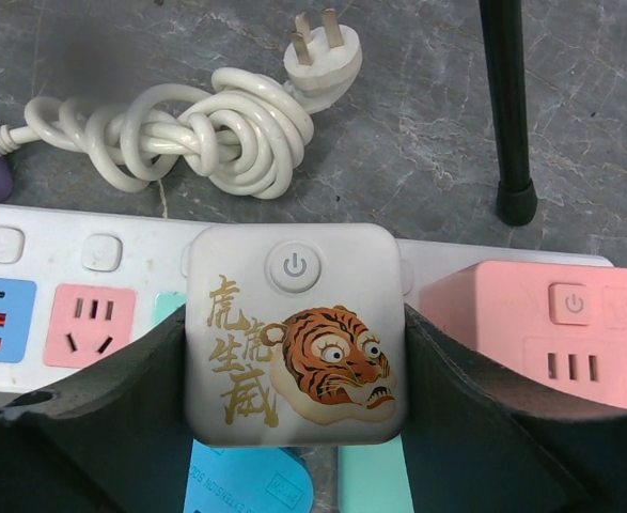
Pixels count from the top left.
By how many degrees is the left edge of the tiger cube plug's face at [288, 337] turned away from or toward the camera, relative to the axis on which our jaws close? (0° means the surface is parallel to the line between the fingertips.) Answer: 0°
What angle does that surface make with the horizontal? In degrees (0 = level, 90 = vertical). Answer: 3°
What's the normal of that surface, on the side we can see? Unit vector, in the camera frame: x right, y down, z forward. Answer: x=0.02, y=-0.22, z=-0.98
